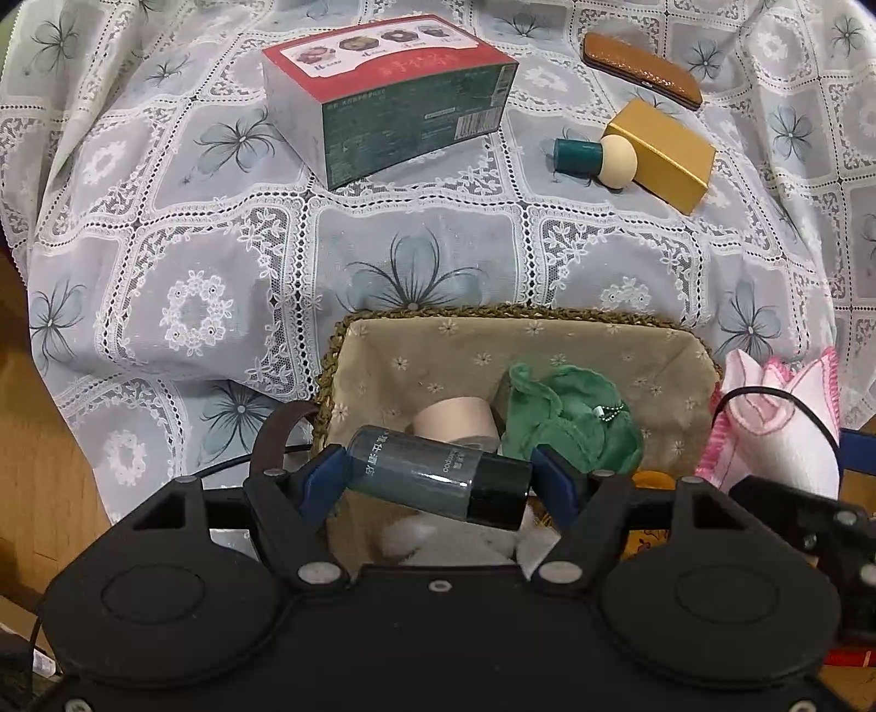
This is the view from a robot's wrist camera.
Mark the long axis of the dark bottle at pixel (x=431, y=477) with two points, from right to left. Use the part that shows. (x=527, y=502) and (x=337, y=448)
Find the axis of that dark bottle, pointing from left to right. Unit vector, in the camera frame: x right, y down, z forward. (0.94, 0.20, -0.26)
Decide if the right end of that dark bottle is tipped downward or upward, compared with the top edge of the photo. Down.
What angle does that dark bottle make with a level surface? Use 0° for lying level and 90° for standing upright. 16°.
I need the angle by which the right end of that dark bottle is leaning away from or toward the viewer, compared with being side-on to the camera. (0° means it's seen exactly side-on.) 13° toward.
